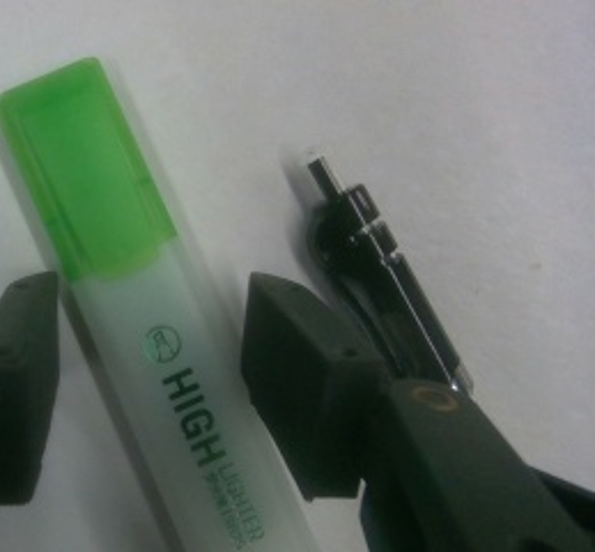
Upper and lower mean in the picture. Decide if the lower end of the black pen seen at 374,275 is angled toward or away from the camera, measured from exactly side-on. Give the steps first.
Ends: lower 444,400; upper 310,162
Axis, upper to lower (right, down, forward): (0.46, 0.88, 0.13)
Result: away from the camera
